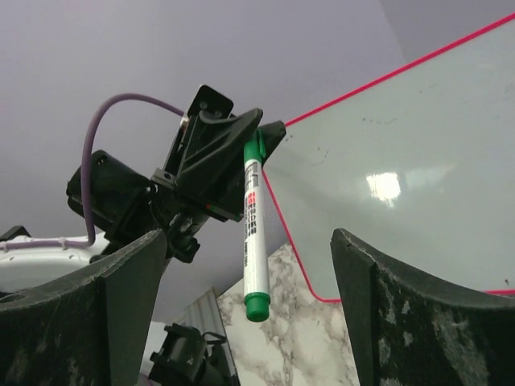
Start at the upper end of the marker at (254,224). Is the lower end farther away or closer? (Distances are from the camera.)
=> Closer
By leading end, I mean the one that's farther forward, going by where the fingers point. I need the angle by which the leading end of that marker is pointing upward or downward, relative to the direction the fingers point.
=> 10 degrees downward
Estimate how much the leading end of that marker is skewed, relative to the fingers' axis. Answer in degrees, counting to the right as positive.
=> -1
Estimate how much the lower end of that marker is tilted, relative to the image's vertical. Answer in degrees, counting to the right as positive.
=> 1
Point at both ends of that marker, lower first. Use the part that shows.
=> (256,322) and (253,131)
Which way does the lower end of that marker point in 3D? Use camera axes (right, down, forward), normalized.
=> x=0.02, y=0.63, z=-0.78
